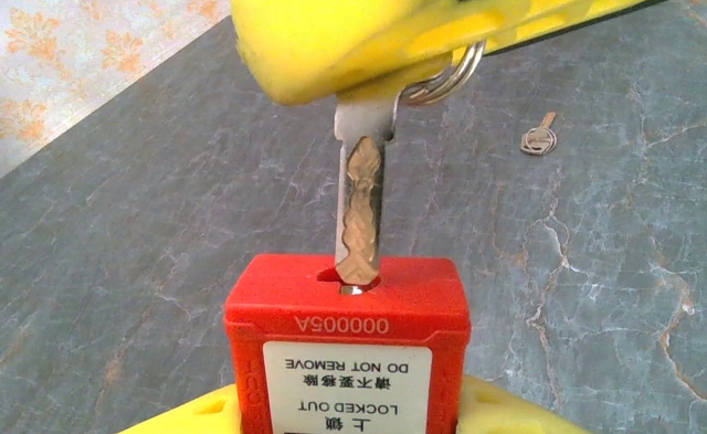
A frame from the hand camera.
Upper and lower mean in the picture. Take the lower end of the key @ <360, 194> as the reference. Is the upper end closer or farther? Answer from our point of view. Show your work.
Ends: upper <365, 91>; lower <355, 293>
Axis, lower to upper (right, down, forward): (0.04, -0.98, -0.21)
Result: Closer.
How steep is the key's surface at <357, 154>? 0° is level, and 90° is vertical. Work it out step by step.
Normal (right, down, forward): (-0.21, 0.20, -0.96)
Up: (-0.21, -0.65, -0.73)
Result: 52 degrees.
